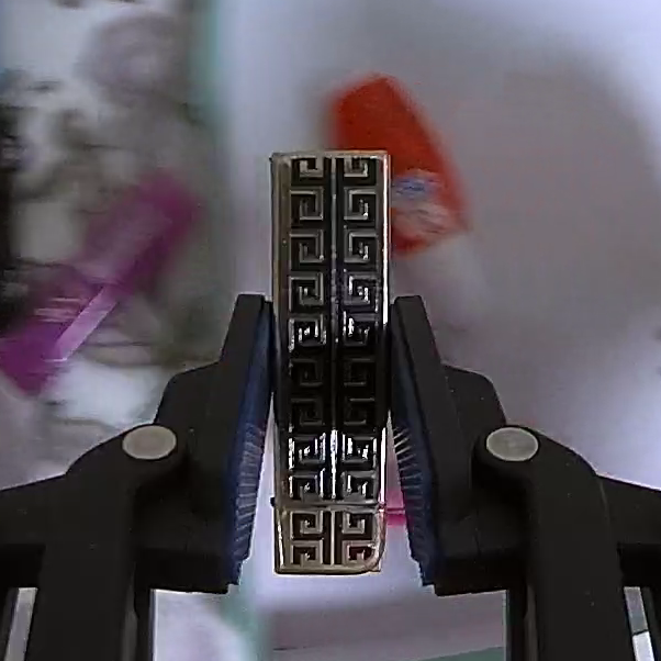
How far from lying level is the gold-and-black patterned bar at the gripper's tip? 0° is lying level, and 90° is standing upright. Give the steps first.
Ends: lower (x=327, y=573); upper (x=336, y=152)
Axis, upper to lower (right, down, forward): (-0.02, 0.99, 0.13)
Up: (0.06, -0.09, -0.99)
Result: 13 deg.
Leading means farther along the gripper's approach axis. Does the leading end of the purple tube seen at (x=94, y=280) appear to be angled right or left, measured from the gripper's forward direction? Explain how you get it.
Ends: upper (x=181, y=184); lower (x=10, y=378)
Axis, lower to upper (right, down, forward): (0.61, -0.78, 0.15)
Fingers: (-0.02, -0.53, 0.85)
Result: Right.
